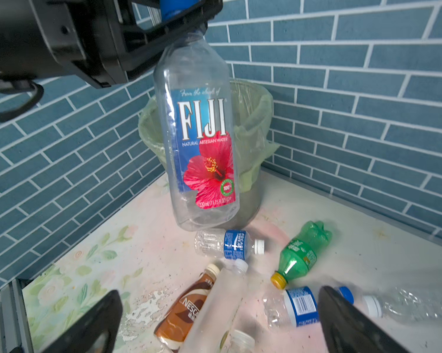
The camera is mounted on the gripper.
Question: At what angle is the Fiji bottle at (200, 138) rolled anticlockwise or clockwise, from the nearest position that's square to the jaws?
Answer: 5 deg anticlockwise

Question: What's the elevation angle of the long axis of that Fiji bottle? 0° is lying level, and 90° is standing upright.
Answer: 60 deg

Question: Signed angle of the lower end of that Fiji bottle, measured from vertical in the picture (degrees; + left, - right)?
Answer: -6

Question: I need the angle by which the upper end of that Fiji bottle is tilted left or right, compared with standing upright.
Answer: 13 deg right

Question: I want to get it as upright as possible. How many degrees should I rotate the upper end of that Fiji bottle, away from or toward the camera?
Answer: Turn it 28 deg toward the camera

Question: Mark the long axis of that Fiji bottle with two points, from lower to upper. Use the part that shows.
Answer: (208, 228) and (189, 29)

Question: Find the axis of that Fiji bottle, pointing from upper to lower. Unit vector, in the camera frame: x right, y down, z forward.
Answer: x=0.08, y=0.97, z=0.23

